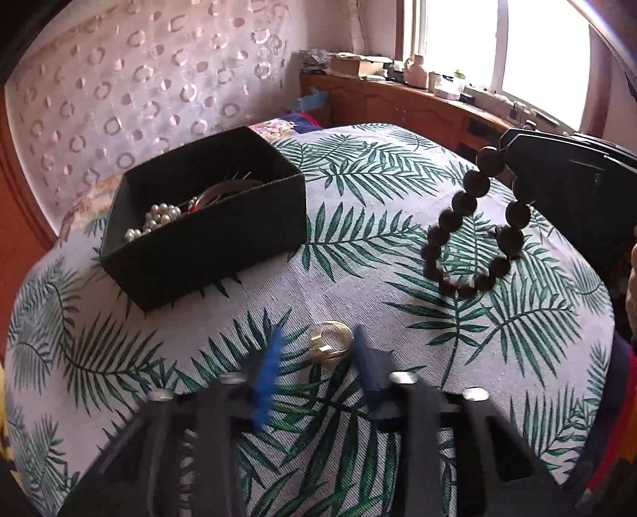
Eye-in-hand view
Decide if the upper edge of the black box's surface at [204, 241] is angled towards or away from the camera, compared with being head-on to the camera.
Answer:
towards the camera
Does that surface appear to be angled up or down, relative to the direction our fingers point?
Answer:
down
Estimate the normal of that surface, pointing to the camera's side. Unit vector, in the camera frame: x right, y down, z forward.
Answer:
[0.49, 0.66, -0.57]
